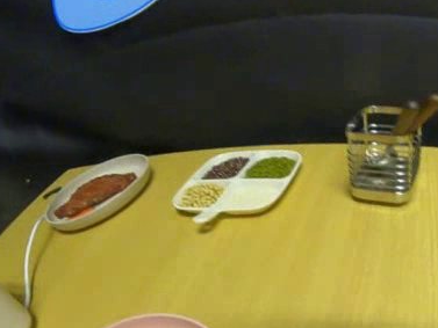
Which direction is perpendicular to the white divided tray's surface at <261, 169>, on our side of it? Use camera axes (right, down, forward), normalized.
[-0.30, -0.84, -0.45]
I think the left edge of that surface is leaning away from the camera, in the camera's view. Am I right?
yes
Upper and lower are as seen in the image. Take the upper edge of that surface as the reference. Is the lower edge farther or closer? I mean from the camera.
closer
